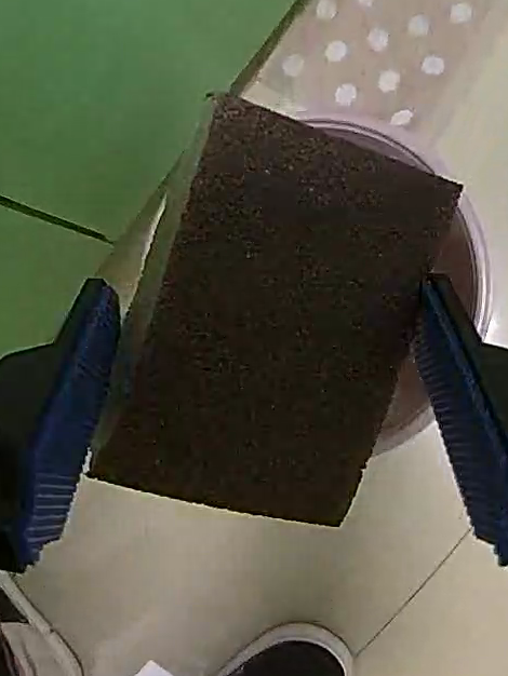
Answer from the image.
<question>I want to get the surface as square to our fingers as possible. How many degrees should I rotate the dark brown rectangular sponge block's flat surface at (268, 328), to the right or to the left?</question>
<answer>turn it left by 14°</answer>
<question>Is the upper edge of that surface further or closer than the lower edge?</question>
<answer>closer</answer>
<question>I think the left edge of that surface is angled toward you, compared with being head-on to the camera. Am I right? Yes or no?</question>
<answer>yes</answer>
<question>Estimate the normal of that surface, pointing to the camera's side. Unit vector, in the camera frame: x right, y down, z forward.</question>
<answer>(0.22, 0.25, -0.94)</answer>
